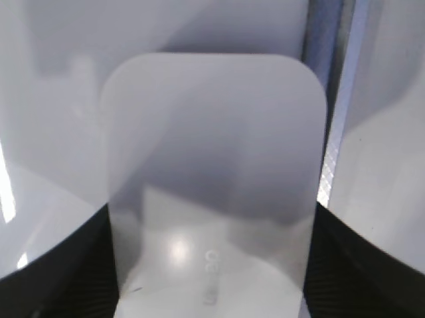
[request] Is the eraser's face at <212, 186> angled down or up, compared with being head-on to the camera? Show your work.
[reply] Normal (right, down, forward): [0.01, 0.29, -0.96]
Result: down
